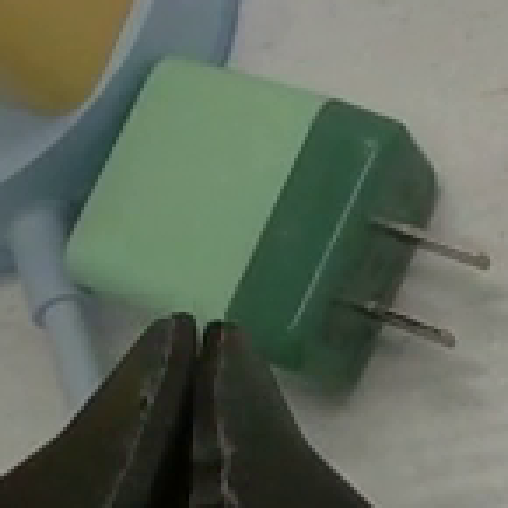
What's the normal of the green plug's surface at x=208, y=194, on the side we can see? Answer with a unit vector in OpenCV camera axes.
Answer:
[-0.30, -0.30, -0.91]
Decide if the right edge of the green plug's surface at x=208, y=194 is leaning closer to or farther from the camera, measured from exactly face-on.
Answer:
closer
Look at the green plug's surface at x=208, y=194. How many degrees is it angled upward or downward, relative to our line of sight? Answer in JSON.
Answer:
{"direction": "up", "degrees": 21}
